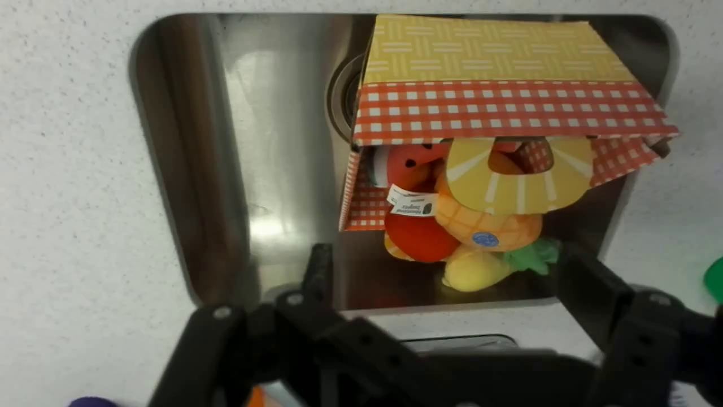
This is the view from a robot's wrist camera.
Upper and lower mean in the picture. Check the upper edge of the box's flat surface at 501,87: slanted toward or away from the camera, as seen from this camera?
away from the camera

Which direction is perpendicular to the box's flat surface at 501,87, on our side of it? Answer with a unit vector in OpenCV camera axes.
[0.04, -0.53, -0.85]

